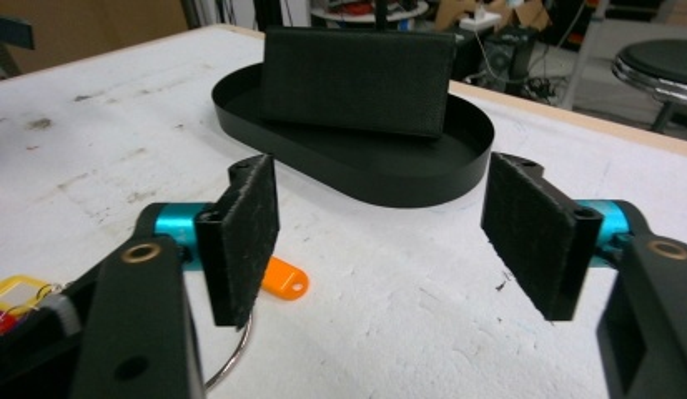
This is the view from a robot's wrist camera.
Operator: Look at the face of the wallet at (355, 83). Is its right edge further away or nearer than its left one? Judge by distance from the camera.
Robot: nearer
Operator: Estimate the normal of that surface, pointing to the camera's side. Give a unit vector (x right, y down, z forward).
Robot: [-0.27, 0.08, -0.96]
